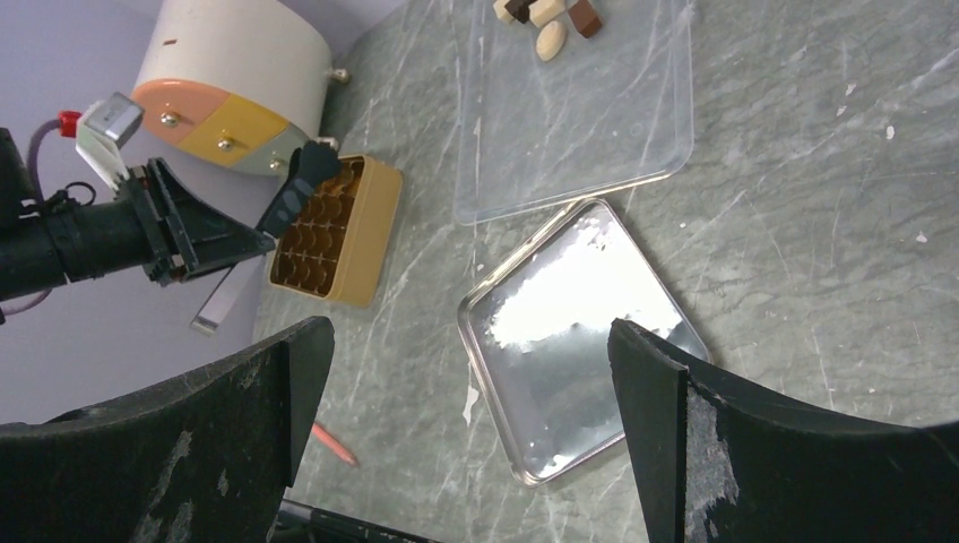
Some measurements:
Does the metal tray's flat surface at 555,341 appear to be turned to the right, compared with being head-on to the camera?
Nope
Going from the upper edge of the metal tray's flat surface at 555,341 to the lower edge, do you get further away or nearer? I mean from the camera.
Nearer
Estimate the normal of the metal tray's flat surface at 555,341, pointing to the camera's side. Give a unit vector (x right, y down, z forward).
(-0.68, -0.23, -0.70)
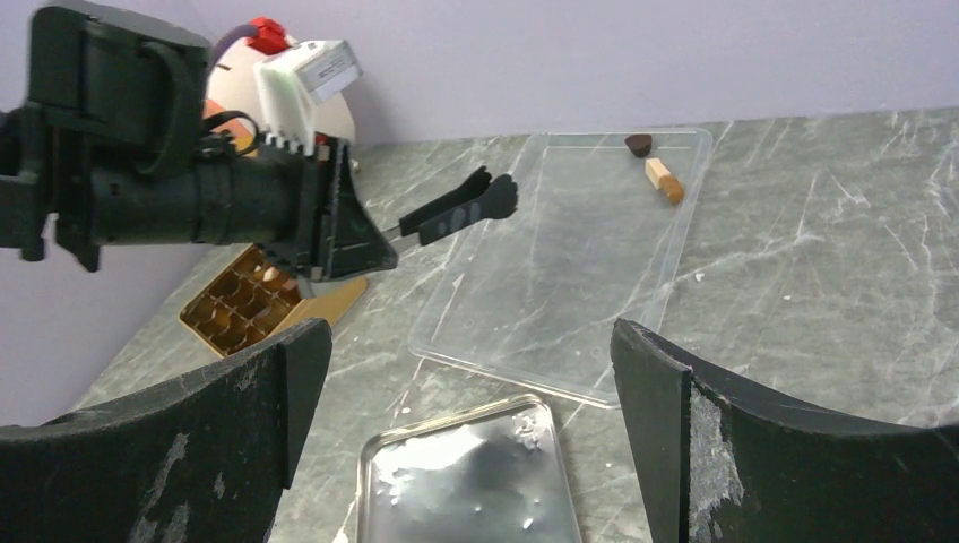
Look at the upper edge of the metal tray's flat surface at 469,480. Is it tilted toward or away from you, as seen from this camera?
Away from me
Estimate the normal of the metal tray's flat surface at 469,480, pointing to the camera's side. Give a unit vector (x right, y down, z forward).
(-0.33, -0.64, -0.70)
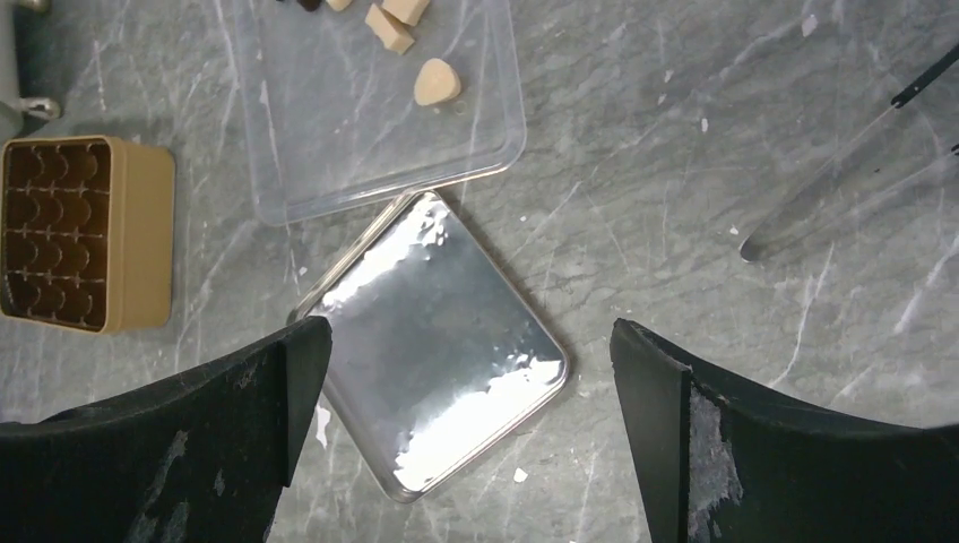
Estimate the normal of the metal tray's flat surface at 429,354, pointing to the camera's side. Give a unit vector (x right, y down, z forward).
(-0.40, 0.01, -0.92)
